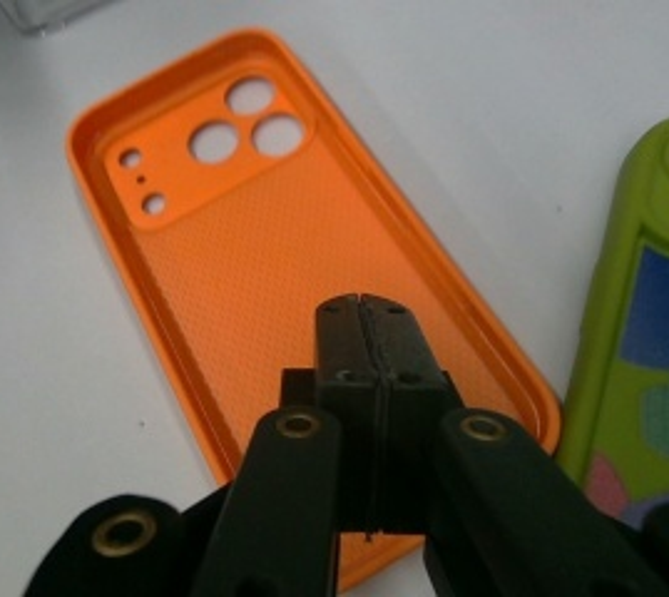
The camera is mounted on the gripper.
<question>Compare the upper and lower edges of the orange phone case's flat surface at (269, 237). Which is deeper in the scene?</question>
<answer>The upper edge</answer>
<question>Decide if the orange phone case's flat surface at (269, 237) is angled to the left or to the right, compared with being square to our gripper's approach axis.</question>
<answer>To the left</answer>
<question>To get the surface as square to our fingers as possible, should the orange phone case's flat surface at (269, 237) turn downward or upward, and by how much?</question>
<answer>Turn it downward by 39 degrees</answer>
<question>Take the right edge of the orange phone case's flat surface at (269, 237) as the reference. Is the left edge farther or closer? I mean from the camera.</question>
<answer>Farther</answer>
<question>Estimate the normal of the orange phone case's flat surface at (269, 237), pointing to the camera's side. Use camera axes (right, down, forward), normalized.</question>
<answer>[-0.11, -0.36, -0.93]</answer>
